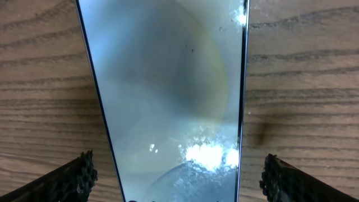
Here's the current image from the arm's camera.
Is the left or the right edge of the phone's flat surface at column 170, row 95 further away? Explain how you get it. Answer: Normal (right, down, forward): x=-0.11, y=0.35, z=-0.93
Result: The left edge.
